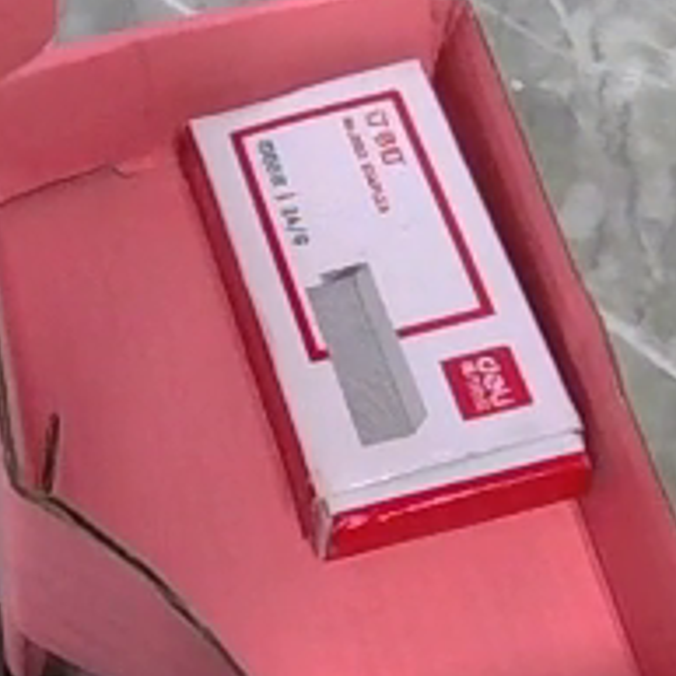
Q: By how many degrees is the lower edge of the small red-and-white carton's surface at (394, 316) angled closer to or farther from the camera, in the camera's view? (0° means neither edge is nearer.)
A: closer by 27 deg
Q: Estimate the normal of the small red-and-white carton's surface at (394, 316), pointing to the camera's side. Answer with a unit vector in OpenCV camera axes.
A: (0.01, -0.44, -0.90)
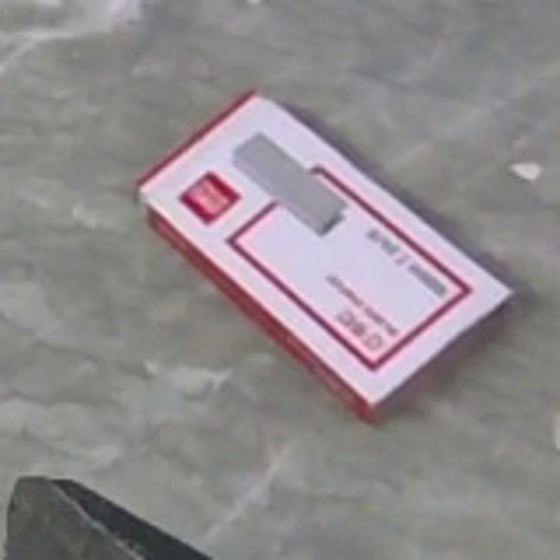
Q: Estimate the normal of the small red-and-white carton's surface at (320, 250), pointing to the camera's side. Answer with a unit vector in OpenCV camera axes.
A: (-0.01, -0.40, -0.92)
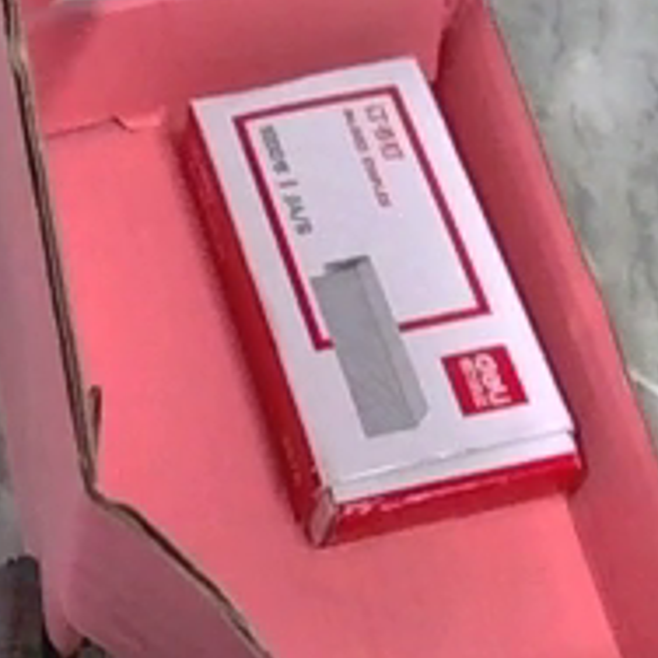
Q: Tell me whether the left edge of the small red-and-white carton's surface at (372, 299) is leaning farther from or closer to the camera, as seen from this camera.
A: closer
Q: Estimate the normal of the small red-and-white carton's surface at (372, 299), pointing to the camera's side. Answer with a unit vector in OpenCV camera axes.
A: (0.11, -0.50, -0.86)
